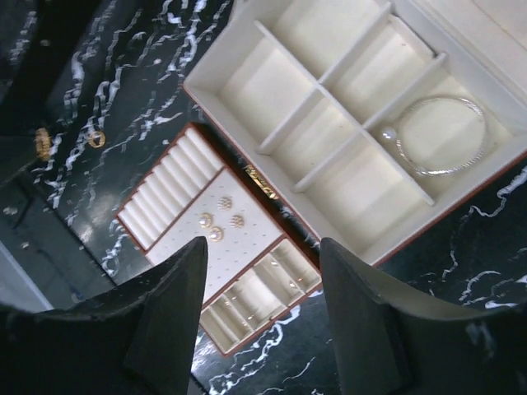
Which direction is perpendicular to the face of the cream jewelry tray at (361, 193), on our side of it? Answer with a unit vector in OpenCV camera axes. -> [-0.35, 0.12, -0.93]
